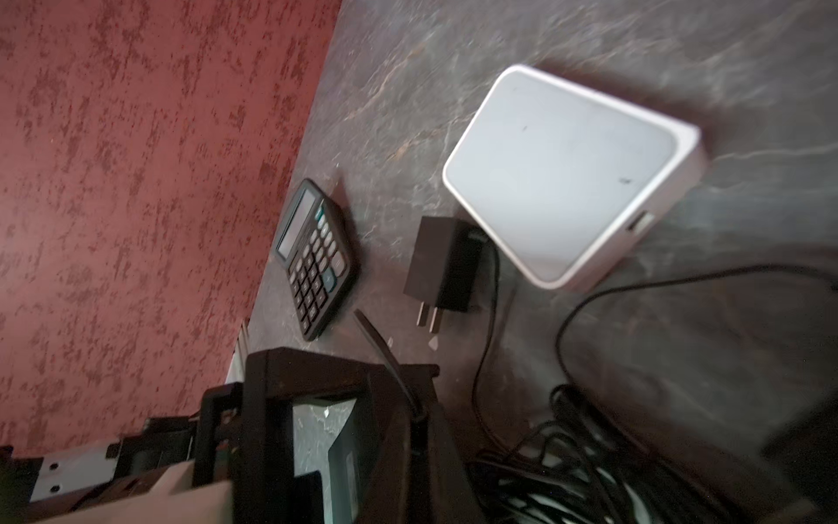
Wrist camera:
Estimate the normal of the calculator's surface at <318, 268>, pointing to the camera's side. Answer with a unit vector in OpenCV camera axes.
x=-0.69, y=-0.11, z=-0.72
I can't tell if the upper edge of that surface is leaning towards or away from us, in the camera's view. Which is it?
Away.
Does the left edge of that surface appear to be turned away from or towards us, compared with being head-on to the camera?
Away.
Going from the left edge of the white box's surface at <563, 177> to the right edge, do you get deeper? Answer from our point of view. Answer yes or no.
No.
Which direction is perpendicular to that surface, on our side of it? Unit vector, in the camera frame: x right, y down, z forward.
x=-0.75, y=-0.20, z=-0.63
